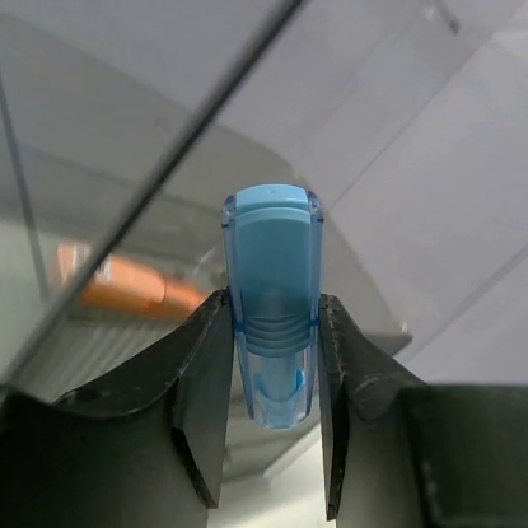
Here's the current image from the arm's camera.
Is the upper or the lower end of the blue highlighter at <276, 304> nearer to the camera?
The upper end

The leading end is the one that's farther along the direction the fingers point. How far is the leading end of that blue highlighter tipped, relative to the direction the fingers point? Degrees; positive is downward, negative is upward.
-70

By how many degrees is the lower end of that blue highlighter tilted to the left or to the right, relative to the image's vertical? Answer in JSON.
{"direction": "right", "degrees": 1}

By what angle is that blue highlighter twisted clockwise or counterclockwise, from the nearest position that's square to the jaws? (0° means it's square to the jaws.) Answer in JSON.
{"direction": "none", "degrees": 0}

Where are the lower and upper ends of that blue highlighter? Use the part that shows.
<279, 429> and <273, 184>

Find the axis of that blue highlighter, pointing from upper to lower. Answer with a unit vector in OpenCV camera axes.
x=0.03, y=0.85, z=0.53

